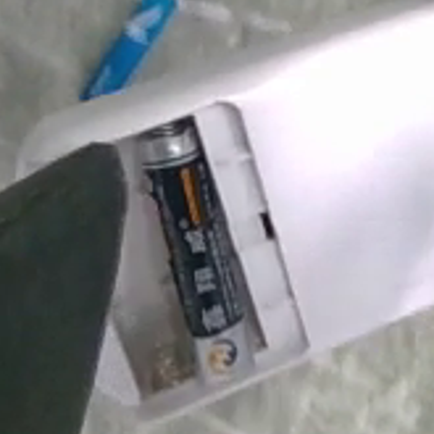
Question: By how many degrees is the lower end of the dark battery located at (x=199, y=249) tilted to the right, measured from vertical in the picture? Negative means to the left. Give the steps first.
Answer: Ends: lower (x=234, y=377); upper (x=164, y=124)
Result: 15

